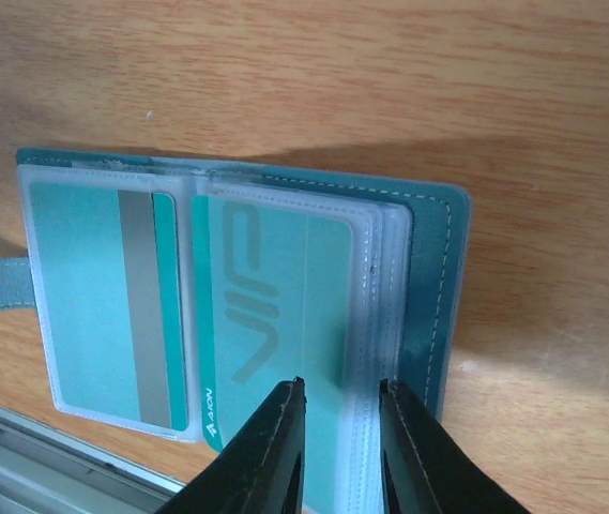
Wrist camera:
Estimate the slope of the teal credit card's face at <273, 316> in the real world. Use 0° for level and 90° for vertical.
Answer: 8 degrees
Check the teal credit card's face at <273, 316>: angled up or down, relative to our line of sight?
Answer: down
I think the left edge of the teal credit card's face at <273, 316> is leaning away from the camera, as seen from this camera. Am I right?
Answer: yes
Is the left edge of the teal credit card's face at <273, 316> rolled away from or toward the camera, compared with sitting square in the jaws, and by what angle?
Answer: 25 degrees away
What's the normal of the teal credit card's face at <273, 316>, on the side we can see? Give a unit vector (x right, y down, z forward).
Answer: (-0.50, 0.22, -0.84)
